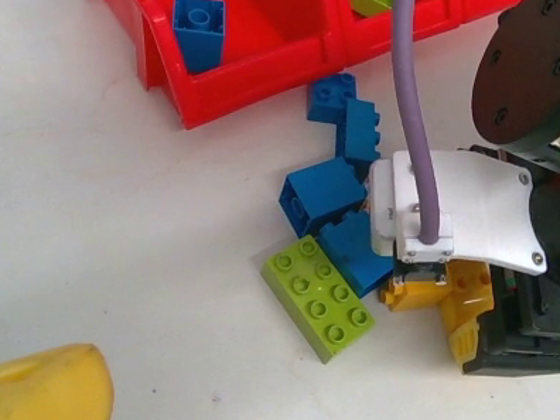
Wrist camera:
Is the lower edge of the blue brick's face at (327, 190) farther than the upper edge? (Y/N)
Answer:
N
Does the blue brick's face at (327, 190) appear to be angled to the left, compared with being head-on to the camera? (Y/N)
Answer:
N
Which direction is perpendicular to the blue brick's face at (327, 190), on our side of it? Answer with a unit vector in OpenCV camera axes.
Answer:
[0.15, -0.47, -0.87]
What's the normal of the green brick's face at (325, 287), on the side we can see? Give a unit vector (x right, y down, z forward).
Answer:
[0.05, -0.39, -0.92]
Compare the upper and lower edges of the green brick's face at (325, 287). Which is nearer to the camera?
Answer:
the lower edge
